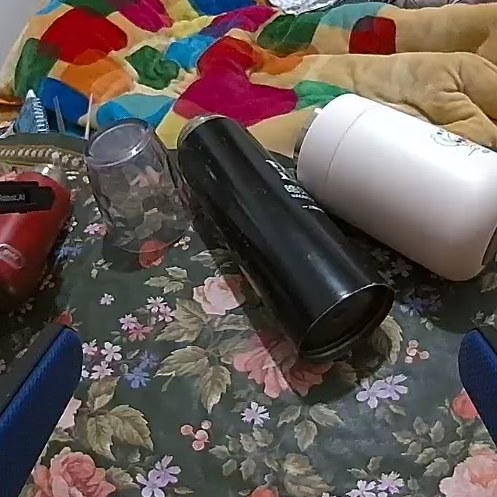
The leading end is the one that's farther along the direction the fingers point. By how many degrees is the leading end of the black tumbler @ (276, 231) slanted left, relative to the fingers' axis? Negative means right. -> 30
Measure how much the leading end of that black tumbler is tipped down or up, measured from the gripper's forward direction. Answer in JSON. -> {"direction": "up", "degrees": 26}
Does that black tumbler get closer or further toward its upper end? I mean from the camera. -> Further.
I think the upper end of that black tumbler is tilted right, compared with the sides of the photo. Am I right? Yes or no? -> No.
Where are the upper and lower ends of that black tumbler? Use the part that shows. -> (192, 119) and (359, 342)
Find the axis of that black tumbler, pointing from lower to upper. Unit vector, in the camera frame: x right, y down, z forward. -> x=-0.43, y=-0.65, z=0.63
